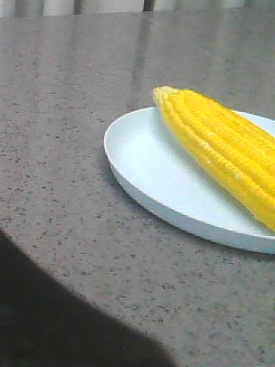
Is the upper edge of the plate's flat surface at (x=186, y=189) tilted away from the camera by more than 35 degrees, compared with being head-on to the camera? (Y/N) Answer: Y
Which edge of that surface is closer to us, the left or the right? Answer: Left.
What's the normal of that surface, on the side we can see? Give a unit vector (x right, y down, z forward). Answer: [0.19, -0.83, -0.53]
